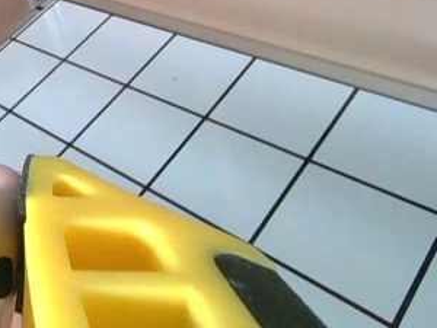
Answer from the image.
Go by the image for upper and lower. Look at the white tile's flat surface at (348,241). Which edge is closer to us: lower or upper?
the lower edge

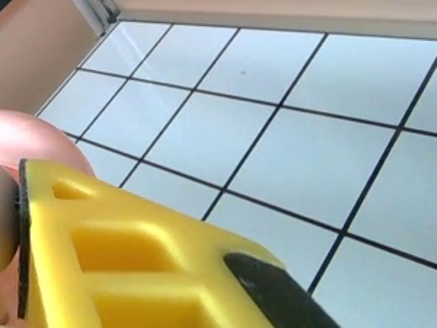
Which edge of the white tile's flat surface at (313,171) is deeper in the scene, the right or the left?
the left edge

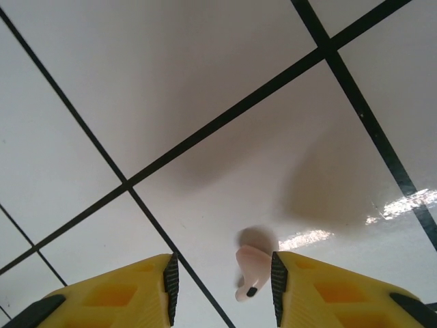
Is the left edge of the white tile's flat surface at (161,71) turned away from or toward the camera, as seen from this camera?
away from the camera

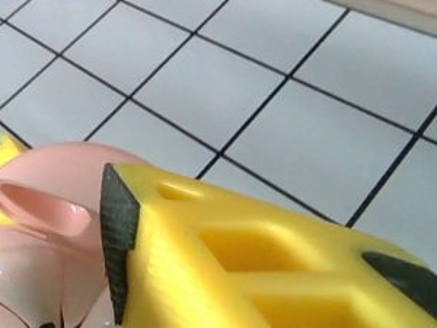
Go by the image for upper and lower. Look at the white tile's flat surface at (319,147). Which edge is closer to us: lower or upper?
the lower edge

